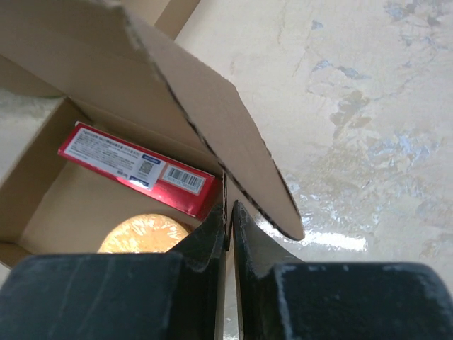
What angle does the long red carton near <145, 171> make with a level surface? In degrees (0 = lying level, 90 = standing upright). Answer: 1°
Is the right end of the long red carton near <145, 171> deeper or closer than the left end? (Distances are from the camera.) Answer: closer
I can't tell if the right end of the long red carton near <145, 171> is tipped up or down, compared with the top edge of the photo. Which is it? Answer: down
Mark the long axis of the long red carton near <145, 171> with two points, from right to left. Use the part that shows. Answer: <215, 201> and <65, 136>
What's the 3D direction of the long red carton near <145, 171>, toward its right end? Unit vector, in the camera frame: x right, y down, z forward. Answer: x=0.90, y=0.36, z=-0.27
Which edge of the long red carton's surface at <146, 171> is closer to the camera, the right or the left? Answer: right
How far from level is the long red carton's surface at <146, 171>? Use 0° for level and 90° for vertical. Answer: 1°
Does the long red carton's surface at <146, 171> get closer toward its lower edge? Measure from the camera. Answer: yep
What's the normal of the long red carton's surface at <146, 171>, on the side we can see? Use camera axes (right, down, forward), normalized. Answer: x=-0.15, y=-0.33, z=-0.93
